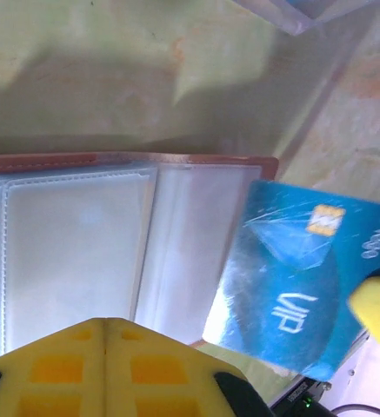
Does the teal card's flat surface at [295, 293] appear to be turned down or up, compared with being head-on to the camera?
down
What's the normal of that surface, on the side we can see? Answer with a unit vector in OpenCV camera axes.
(-0.25, 0.15, -0.96)
